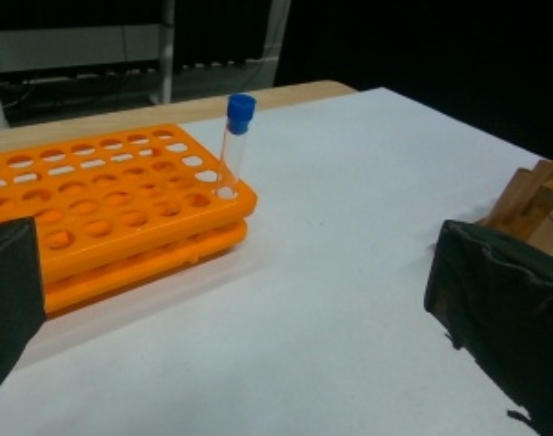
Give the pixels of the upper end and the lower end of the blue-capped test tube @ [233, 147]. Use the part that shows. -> [242, 94] and [225, 197]
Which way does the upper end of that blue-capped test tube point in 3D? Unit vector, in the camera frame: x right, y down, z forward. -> (0.22, -0.69, -0.69)
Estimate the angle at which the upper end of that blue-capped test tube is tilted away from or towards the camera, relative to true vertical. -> towards by 8°
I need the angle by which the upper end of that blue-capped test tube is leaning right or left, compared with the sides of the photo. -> right by 10°
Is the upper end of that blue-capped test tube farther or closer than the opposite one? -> closer
